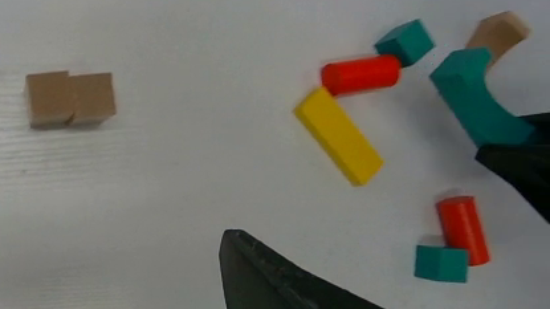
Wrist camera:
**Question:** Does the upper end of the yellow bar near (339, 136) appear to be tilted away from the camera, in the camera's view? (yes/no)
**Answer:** No.

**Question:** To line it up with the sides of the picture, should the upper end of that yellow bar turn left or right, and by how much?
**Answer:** Turn it right by 38°.

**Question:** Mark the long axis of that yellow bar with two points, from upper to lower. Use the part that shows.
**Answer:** (307, 95) and (372, 178)

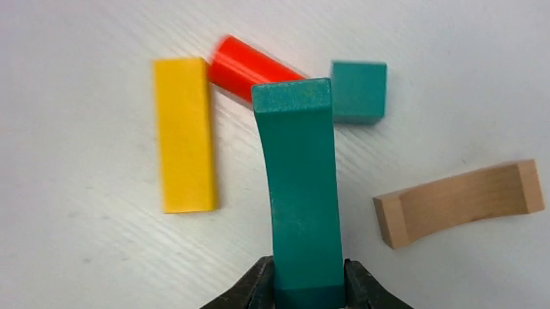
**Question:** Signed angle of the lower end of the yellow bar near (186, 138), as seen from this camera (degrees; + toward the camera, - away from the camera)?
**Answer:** 9

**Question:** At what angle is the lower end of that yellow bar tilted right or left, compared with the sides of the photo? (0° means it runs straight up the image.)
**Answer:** Right by 7°.

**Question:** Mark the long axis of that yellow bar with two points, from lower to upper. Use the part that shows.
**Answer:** (195, 212) and (176, 58)

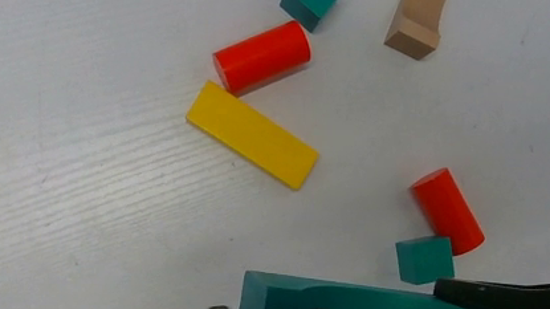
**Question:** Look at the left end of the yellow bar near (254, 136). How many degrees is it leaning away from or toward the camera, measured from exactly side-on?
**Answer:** 0°.

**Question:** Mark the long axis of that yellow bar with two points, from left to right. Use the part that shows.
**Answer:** (196, 98) and (309, 173)

